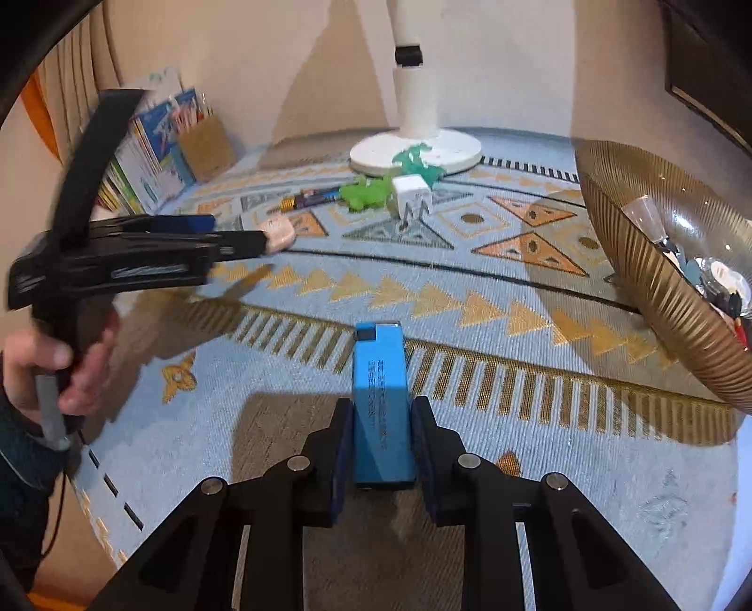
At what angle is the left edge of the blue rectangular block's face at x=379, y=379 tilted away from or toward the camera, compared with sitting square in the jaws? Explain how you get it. Normal (right, down, forward): x=-0.07, y=-0.69, z=-0.72
Line between the fingertips: x=1.00, y=0.00, z=-0.01
Result: 3° away
